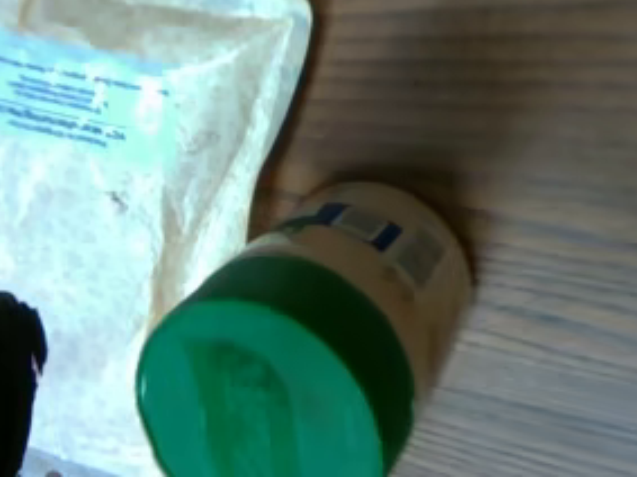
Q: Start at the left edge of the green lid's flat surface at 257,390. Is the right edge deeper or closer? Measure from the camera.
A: Closer.
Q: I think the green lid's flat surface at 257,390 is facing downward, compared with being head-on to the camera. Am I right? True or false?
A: True.
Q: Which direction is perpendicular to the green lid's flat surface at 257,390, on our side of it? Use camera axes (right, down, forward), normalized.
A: x=-0.43, y=0.37, z=-0.82
